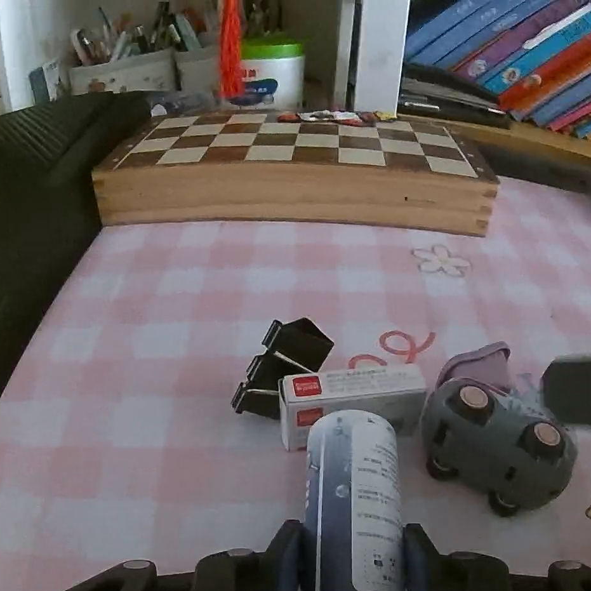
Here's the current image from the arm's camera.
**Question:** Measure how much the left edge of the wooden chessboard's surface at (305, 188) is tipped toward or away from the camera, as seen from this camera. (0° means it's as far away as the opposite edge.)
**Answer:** Away from the camera by 3 degrees

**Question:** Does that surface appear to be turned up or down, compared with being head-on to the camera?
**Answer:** Down

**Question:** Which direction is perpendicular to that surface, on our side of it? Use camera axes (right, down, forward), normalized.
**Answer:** [-0.06, 0.50, -0.86]

